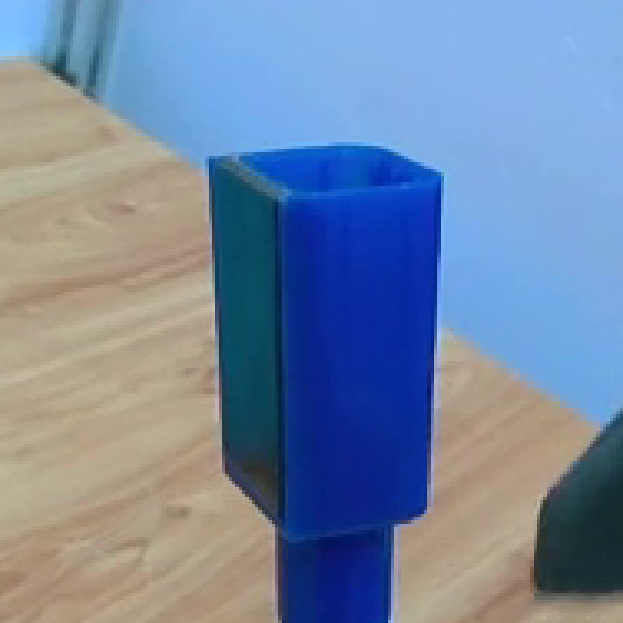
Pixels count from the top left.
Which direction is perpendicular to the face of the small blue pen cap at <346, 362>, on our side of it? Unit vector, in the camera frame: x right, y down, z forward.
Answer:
x=0.34, y=0.23, z=-0.91
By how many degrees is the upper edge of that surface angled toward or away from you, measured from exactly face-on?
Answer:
17 degrees toward
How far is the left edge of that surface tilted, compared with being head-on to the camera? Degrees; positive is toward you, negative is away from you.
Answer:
22
